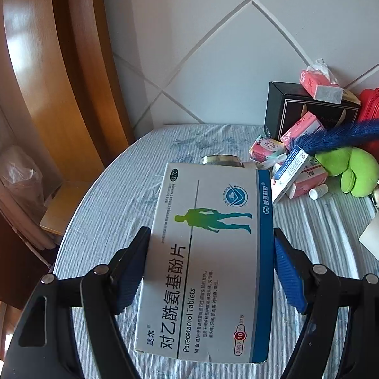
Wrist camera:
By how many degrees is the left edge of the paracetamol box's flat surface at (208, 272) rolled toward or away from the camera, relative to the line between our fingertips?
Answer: Toward the camera by 1 deg
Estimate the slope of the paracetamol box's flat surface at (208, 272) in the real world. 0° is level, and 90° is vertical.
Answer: 13 deg
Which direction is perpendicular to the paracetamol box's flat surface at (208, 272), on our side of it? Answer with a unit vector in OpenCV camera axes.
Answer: [-0.05, -0.48, -0.88]
